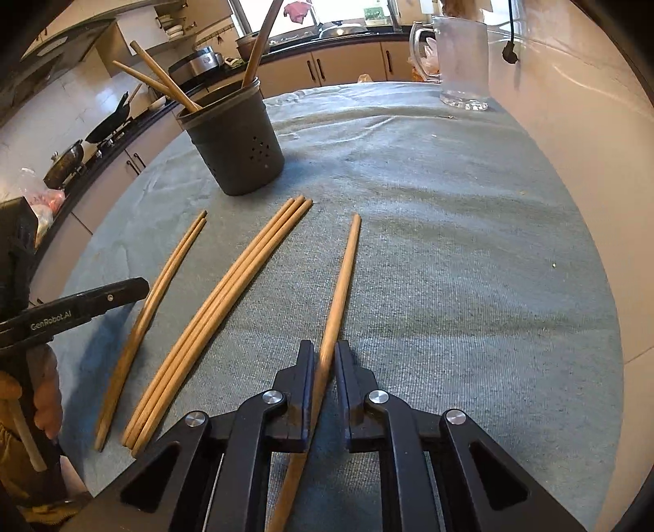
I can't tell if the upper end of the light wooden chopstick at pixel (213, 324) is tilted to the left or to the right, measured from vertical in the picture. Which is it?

to the right

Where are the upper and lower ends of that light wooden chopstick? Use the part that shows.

(310, 199) and (134, 457)

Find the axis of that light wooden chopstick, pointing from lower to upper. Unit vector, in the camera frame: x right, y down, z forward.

[0.49, -0.75, 0.45]

